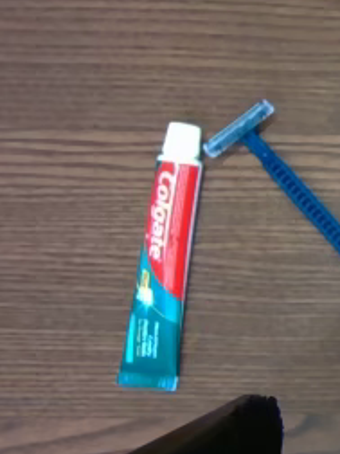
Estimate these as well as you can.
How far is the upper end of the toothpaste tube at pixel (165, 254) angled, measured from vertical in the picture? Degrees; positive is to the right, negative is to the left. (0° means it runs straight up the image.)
8
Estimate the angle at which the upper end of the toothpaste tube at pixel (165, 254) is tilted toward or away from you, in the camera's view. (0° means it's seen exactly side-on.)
2° toward
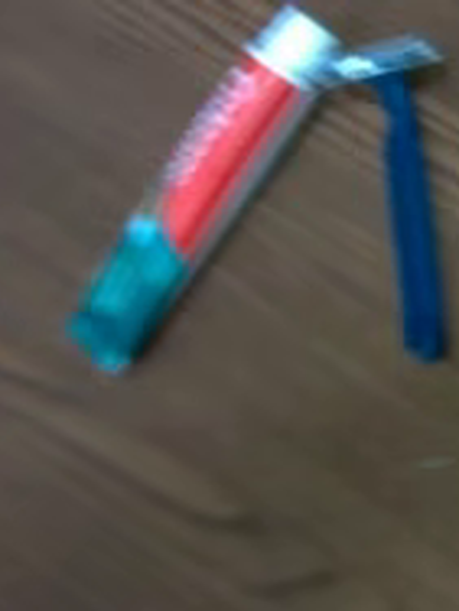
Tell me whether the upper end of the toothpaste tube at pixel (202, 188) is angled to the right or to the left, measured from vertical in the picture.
right
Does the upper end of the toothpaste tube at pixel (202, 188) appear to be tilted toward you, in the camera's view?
yes
